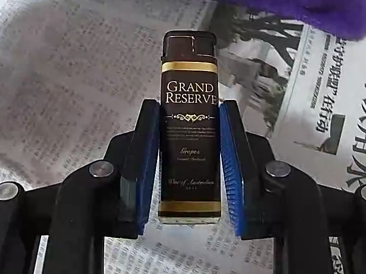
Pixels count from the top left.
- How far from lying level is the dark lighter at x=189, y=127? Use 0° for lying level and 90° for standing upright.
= 1°.
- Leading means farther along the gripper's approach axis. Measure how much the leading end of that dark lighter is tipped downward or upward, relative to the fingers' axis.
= 46° upward.
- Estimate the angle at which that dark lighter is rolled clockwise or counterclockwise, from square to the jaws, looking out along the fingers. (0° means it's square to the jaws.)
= 0°.
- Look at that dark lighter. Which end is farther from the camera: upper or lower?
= The upper end.
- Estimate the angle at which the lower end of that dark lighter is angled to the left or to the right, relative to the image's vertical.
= 0°.
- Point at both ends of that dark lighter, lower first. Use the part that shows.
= x=189, y=224 and x=188, y=30
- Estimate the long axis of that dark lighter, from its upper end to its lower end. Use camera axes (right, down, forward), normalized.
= x=0.00, y=0.99, z=-0.17
